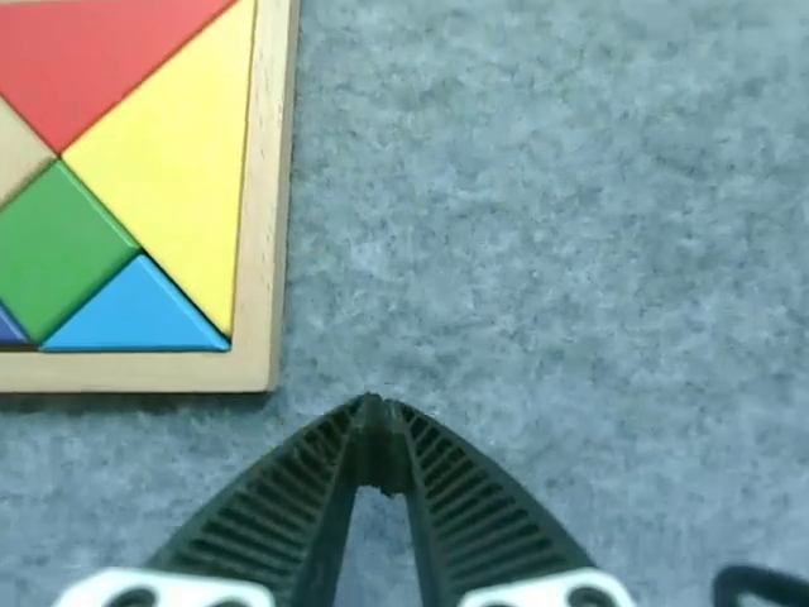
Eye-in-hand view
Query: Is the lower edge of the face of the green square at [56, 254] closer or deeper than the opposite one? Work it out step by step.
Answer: Normal (right, down, forward): [-0.10, -0.18, -0.98]
Result: Closer
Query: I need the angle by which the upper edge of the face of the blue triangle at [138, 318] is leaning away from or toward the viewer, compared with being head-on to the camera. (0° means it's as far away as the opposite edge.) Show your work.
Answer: Normal (right, down, forward): [-0.11, -0.17, -0.98]
Result: 10° away
